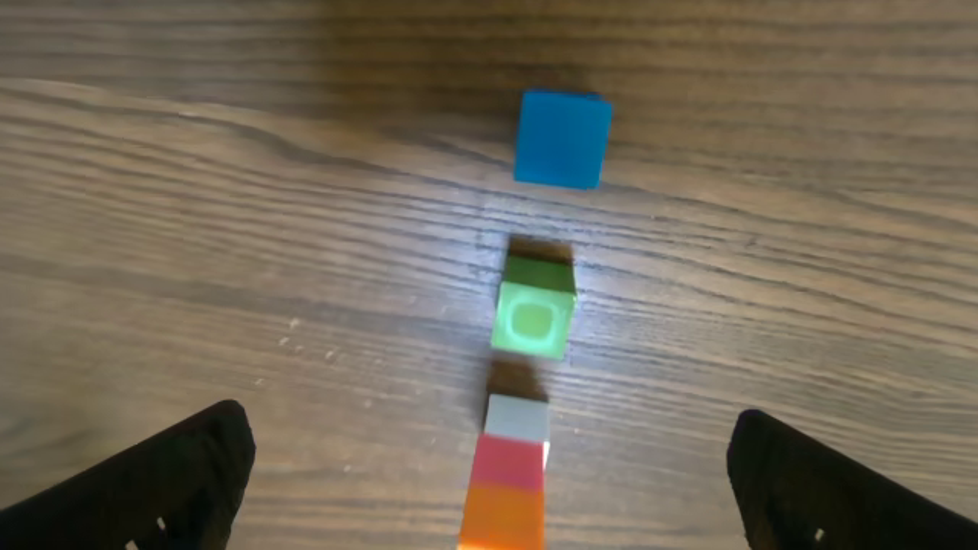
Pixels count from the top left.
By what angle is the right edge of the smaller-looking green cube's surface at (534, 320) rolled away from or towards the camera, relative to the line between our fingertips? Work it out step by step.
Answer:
Normal (right, down, forward): x=-0.14, y=0.35, z=-0.92
Line between the fingertips: x=1.00, y=0.02, z=0.00
Result: 8 deg towards the camera
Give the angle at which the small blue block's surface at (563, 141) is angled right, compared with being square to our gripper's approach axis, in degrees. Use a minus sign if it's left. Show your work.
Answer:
Normal (right, down, forward): x=-0.08, y=0.36, z=-0.93
Fingers: x=0.02, y=-0.46, z=0.89
Result: -4
